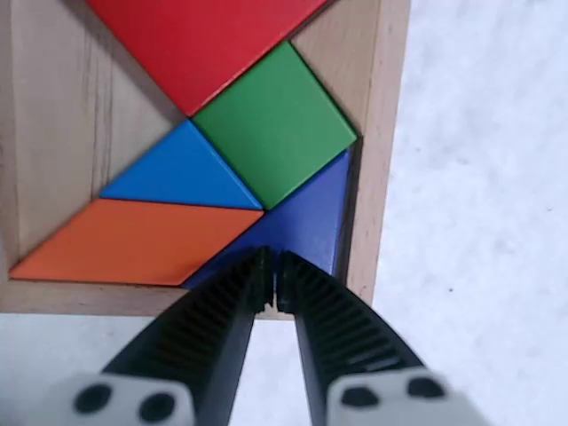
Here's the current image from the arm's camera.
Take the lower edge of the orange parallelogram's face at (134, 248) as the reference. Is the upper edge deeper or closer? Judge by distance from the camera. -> closer
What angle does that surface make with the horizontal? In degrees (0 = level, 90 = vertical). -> 3 deg
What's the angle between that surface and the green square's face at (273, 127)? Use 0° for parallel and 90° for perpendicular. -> 1 deg
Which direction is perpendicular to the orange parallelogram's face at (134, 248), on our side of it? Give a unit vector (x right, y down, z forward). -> (0.09, 0.20, -0.98)
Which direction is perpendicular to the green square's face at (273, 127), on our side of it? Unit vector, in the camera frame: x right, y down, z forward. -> (0.09, 0.18, -0.98)
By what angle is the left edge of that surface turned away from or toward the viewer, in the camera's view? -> 4 deg toward
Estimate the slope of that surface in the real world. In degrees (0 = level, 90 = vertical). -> 3 deg
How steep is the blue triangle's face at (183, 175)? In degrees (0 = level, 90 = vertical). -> 4 deg
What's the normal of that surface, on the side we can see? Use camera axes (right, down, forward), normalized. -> (0.07, 0.19, -0.98)
